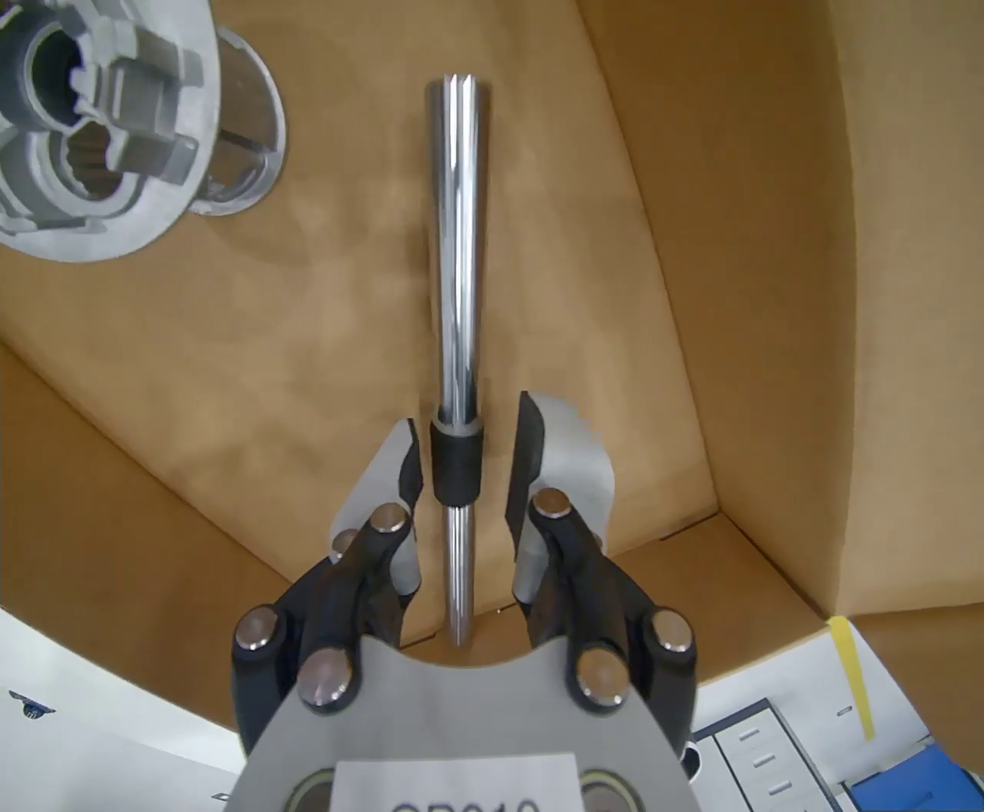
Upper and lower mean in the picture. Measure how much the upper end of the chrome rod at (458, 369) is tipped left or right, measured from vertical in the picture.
0°

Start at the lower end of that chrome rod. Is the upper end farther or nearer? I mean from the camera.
nearer

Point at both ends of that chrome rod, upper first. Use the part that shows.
(460, 74) and (458, 645)

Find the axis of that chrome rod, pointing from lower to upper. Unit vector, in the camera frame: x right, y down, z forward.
x=0.05, y=-0.87, z=-0.50

